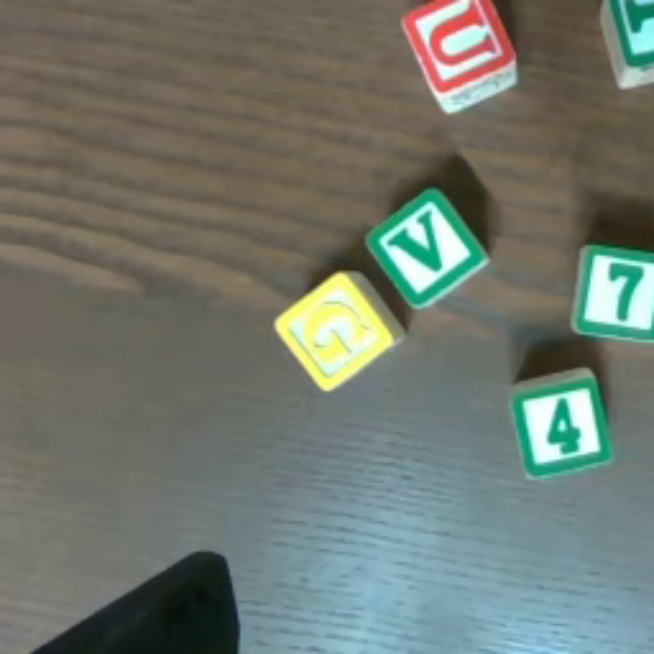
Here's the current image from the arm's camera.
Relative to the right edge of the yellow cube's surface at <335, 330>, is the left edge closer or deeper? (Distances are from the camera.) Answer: deeper
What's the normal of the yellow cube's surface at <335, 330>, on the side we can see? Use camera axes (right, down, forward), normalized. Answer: [-0.23, 0.07, -0.97]
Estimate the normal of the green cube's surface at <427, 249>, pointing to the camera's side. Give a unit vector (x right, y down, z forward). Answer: [-0.26, 0.05, -0.97]
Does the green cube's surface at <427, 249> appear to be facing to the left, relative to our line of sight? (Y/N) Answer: Y
